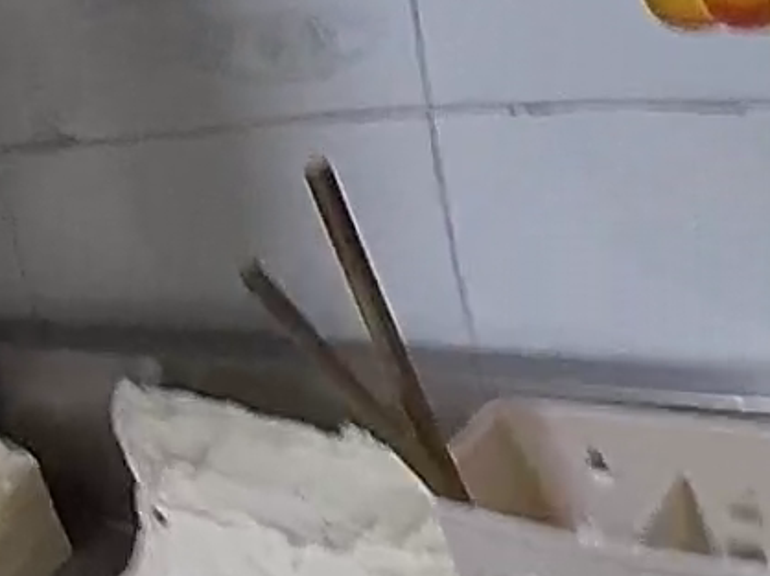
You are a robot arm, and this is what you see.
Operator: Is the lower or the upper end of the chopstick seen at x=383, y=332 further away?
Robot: the lower end
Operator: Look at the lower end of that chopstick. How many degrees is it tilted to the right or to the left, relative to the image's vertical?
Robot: 23° to the right
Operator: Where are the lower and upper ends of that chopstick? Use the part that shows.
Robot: x=461, y=504 and x=313, y=158
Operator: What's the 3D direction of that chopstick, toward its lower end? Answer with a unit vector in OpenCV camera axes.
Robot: x=0.39, y=0.89, z=0.24
